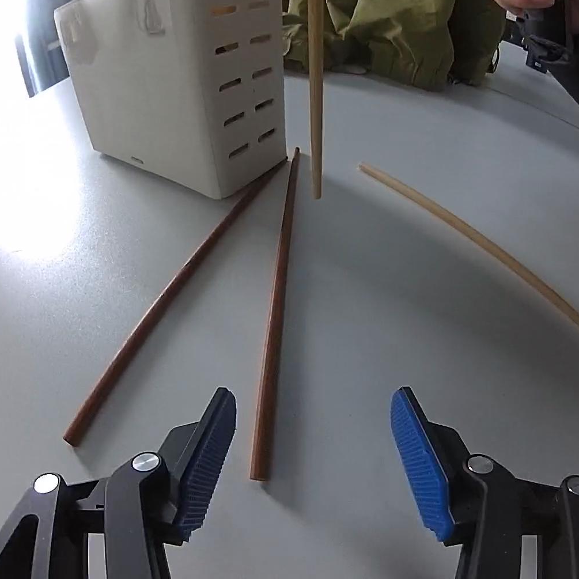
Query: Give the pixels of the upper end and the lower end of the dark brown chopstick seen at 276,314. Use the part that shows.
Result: 297,147 and 260,480
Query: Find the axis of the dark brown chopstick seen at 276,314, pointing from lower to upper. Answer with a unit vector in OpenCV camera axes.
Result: (0.07, -0.77, 0.64)
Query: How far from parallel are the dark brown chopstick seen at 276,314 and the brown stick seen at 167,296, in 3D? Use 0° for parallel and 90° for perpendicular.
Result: 20°.
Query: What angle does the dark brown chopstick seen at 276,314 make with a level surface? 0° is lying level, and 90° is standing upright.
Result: 0°.
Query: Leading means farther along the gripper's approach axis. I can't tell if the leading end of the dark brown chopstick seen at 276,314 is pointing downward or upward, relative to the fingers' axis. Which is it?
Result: Upward.
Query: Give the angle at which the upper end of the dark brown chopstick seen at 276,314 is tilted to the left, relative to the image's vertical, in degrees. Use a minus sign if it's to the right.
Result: -6
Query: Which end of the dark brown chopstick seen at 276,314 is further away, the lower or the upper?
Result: The upper end.
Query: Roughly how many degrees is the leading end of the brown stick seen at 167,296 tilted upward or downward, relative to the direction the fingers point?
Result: Upward by 38°.
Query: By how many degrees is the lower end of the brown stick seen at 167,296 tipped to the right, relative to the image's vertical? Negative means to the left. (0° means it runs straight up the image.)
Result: -37
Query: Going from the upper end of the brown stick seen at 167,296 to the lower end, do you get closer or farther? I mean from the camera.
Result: Closer.
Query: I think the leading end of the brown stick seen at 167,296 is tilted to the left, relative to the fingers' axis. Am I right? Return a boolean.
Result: False
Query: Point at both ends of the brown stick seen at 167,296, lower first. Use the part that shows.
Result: 70,444 and 282,160
